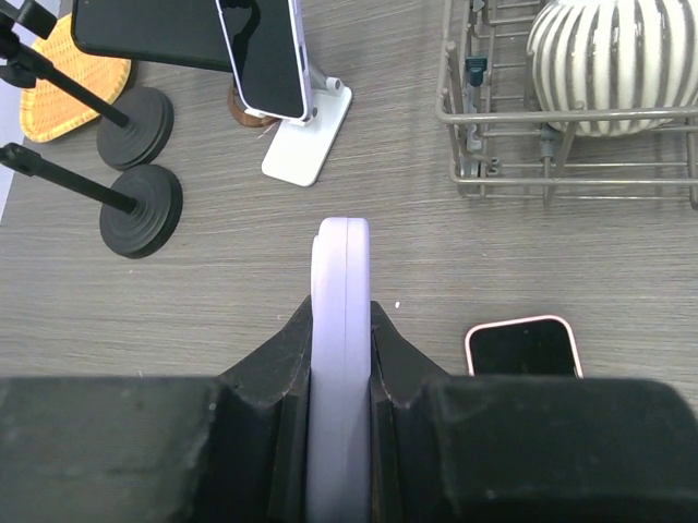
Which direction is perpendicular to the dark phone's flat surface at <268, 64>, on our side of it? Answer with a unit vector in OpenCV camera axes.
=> [-0.49, 0.63, -0.59]
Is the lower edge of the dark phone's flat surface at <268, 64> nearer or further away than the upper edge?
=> further away
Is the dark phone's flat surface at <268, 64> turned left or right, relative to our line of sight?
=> left
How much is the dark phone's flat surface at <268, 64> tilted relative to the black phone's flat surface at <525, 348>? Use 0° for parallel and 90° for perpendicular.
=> 56°
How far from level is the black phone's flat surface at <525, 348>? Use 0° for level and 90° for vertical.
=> 0°
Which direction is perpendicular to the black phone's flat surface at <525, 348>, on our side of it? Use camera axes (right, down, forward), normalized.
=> [-0.36, -0.24, -0.90]
